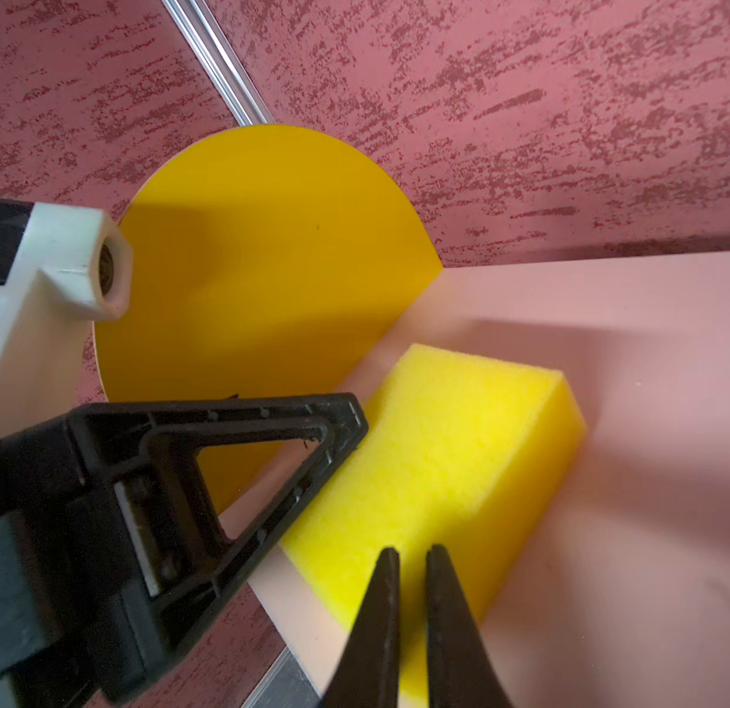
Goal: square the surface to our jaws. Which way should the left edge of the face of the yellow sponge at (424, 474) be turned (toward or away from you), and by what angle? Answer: Turn it toward me by 29 degrees
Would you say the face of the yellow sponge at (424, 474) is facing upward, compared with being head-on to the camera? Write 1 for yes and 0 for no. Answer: 1
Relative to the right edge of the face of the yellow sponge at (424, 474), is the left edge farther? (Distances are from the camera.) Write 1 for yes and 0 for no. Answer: 1
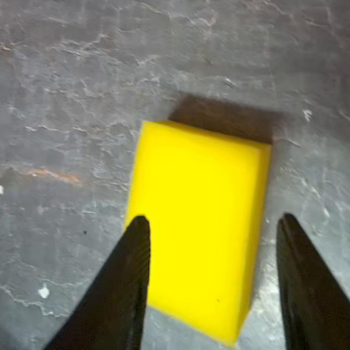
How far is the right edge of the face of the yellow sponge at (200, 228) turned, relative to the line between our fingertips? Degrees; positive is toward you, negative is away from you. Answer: 23
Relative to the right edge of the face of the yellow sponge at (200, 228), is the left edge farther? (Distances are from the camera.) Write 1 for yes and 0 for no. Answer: 1
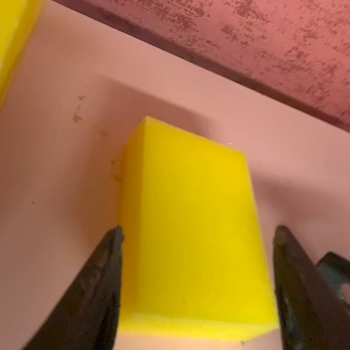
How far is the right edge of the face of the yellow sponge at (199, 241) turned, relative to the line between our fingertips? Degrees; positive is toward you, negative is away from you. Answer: -32
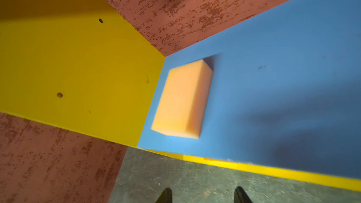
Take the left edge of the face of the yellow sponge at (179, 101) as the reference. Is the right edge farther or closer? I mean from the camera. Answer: Closer
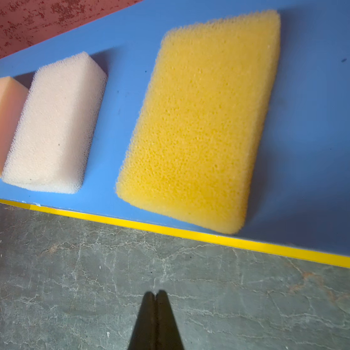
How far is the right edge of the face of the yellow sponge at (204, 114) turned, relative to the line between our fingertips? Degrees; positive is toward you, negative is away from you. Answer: 29
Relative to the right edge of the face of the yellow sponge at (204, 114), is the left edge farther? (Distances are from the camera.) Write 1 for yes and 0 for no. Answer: 1
